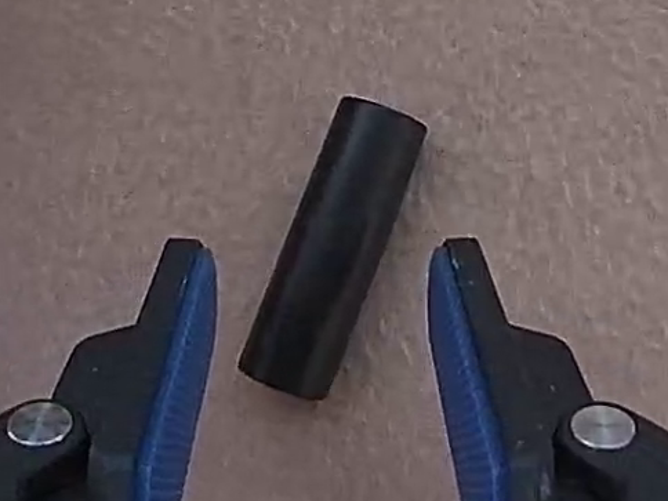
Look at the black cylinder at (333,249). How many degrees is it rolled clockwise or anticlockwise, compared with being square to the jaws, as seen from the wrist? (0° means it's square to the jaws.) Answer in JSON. {"direction": "clockwise", "degrees": 22}
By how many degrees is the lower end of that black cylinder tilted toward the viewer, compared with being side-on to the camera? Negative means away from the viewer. -4
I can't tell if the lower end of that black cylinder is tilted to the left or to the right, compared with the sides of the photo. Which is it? left
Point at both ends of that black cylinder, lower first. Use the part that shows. (278,392) and (387,106)
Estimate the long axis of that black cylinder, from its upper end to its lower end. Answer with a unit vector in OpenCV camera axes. [-0.35, 0.93, 0.07]
